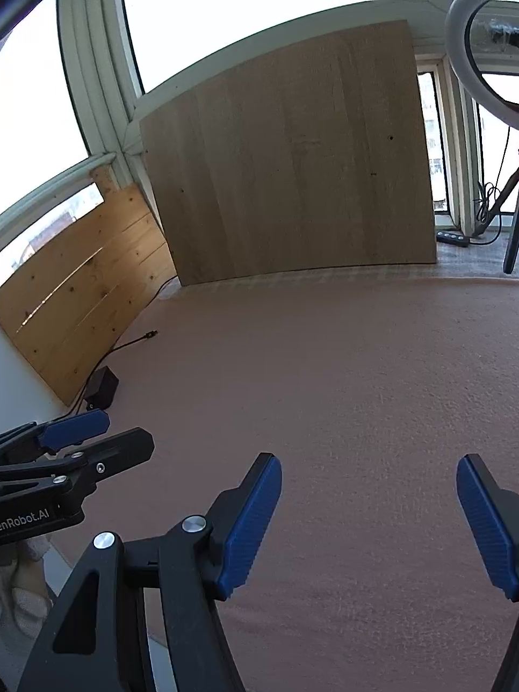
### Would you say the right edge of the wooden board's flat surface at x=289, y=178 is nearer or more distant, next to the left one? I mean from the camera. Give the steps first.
Normal (right, down, forward): (-0.47, 0.55, -0.69)
Result: nearer

